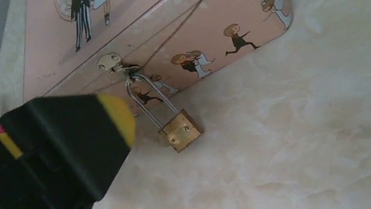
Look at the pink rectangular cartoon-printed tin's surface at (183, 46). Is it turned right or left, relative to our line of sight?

Right.

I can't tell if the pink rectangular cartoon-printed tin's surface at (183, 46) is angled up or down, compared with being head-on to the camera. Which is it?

Down.

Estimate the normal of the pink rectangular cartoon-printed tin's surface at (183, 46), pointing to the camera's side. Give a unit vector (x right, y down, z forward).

(0.11, 0.87, -0.48)

